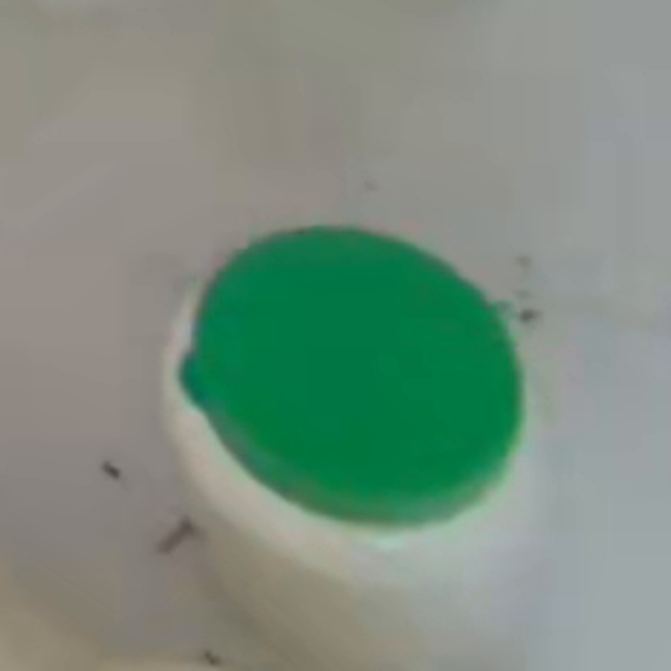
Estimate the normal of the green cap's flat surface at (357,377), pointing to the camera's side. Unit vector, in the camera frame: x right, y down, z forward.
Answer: (0.01, -0.19, -0.98)
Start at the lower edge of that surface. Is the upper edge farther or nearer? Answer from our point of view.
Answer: Farther.
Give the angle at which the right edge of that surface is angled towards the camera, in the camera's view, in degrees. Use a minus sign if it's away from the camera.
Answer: -1
